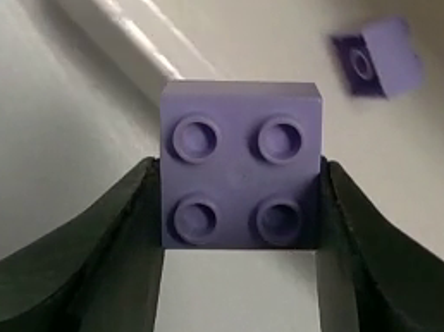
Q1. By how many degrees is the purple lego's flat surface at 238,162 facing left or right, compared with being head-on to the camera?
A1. 0°

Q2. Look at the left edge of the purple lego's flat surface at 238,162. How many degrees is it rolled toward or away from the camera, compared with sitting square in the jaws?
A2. 3° toward

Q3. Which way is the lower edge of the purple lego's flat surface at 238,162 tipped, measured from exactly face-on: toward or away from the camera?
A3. Away

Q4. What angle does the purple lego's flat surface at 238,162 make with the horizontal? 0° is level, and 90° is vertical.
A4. 18°

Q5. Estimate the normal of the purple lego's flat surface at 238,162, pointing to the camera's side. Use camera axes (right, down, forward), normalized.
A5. x=-0.02, y=0.18, z=-0.98

